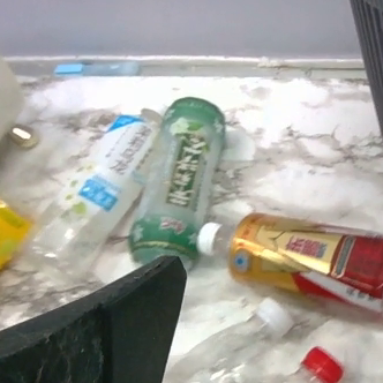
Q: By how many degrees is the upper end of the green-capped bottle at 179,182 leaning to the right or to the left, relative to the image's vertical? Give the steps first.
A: Ends: upper 204,100; lower 154,266
Result: Right by 17 degrees
